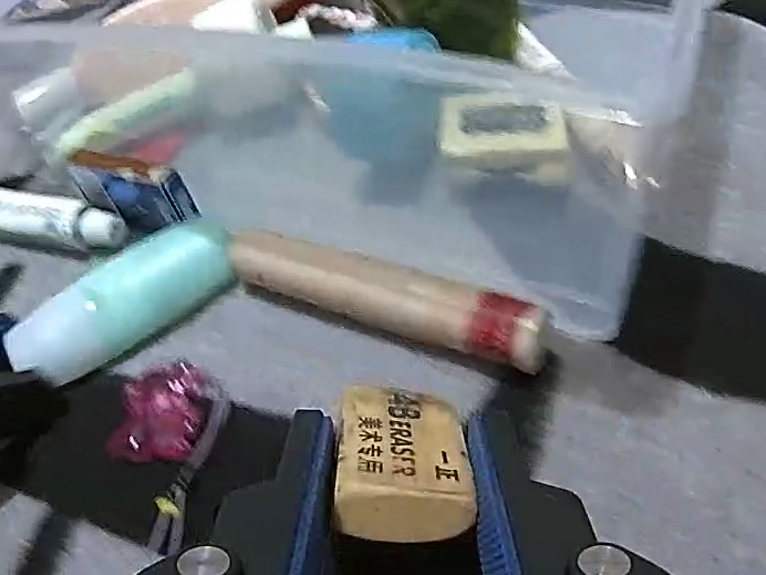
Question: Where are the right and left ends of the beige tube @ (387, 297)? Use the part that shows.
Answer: (548, 346) and (228, 247)

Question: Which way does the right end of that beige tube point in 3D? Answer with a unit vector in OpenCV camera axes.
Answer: [0.86, 0.26, -0.43]

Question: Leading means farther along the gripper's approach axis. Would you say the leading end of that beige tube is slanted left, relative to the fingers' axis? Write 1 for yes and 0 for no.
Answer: 1

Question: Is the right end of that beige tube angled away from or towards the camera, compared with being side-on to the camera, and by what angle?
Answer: towards the camera by 26 deg

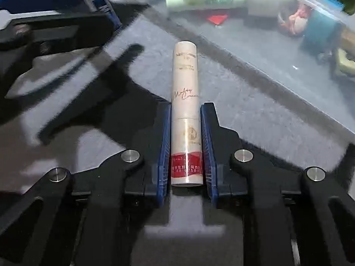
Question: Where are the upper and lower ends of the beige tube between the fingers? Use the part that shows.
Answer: (185, 41) and (185, 186)

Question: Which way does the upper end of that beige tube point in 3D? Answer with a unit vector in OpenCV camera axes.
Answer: [0.02, -0.91, 0.40]

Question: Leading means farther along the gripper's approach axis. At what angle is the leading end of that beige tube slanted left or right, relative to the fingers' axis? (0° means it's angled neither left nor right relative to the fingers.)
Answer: right by 1 deg

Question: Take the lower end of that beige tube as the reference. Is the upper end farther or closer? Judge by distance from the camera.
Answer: farther

